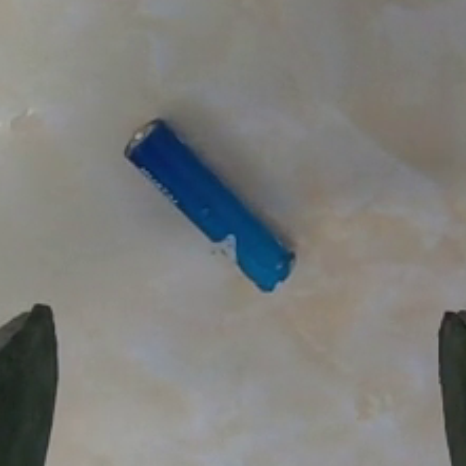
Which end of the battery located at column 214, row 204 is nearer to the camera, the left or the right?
the left end
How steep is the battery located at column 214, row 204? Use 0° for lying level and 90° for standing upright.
2°
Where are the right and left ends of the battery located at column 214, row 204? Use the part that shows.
column 289, row 275 and column 138, row 133
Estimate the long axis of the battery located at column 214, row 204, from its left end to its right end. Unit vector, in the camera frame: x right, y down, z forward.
x=0.69, y=0.65, z=0.32
